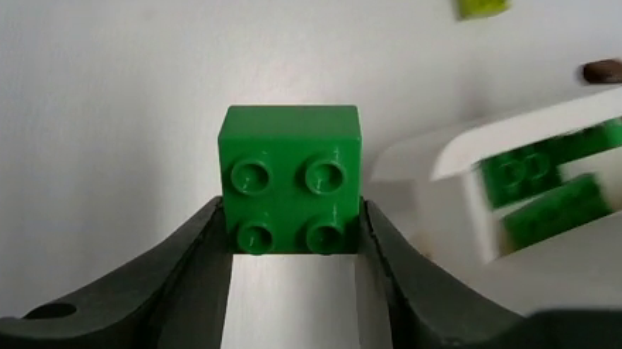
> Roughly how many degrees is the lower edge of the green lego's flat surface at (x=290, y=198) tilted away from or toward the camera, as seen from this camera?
away by 26 degrees
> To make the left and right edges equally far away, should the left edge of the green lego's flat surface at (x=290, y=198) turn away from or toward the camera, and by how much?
turn it toward the camera by 3 degrees
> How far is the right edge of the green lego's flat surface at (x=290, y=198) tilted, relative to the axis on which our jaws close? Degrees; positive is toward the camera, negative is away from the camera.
0
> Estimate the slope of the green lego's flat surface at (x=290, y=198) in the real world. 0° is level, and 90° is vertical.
28 degrees
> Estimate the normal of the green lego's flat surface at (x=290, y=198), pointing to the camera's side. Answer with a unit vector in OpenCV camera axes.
[-0.02, 0.40, -0.92]
